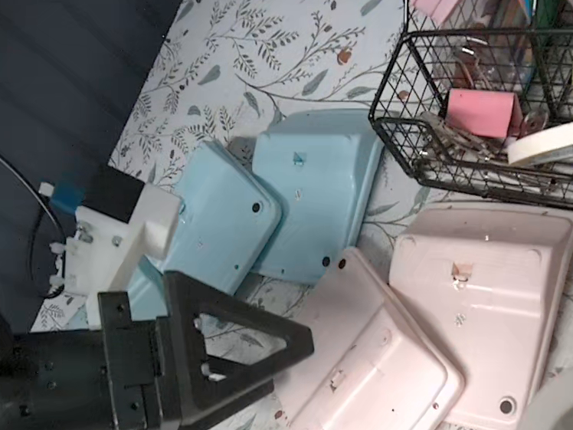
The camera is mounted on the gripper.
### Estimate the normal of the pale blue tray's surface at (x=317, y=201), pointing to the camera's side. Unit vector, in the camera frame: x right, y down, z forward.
(-0.66, -0.23, -0.71)

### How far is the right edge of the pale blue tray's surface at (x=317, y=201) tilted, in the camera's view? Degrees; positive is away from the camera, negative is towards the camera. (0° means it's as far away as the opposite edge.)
-40

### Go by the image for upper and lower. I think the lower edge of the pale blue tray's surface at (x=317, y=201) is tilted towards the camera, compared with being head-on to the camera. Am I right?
yes

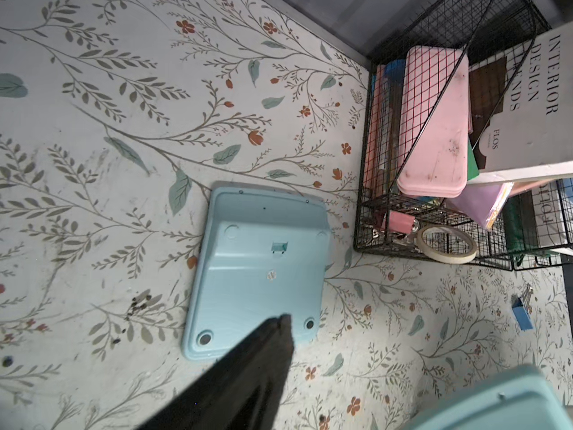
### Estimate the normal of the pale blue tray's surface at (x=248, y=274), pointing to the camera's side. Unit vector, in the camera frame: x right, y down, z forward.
(0.34, 0.12, -0.93)

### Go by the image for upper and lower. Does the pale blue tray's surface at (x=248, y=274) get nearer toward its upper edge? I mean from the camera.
yes

